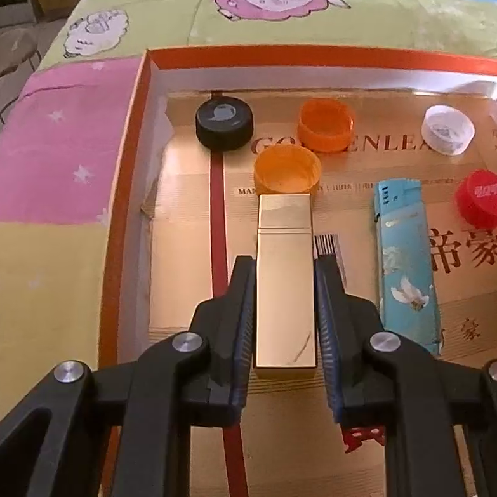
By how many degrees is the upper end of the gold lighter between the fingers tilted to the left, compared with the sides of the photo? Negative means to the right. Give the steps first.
Ends: upper 287,192; lower 283,368
Result: -1

